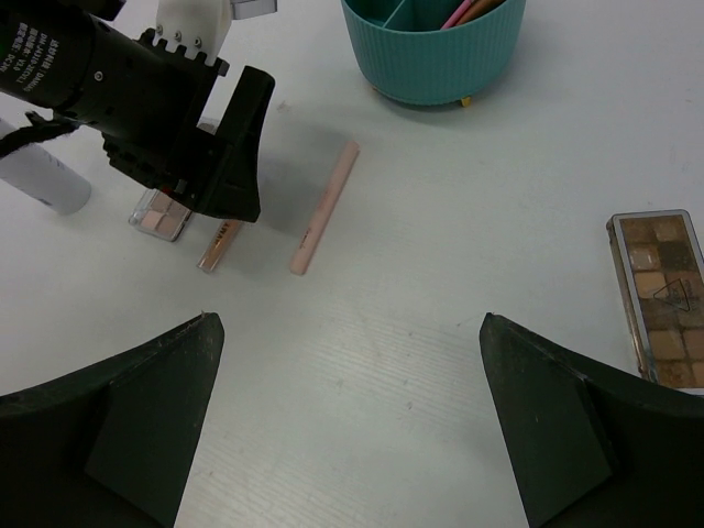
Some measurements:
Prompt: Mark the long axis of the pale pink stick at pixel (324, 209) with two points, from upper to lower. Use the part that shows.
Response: (355, 142) and (295, 273)

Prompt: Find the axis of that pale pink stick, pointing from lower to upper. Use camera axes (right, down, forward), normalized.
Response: x=0.37, y=-0.88, z=0.30

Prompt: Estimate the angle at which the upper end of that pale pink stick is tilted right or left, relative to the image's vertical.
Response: 25 deg right

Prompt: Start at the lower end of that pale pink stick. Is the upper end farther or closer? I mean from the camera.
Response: farther

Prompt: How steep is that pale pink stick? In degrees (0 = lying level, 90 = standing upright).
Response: 1 deg

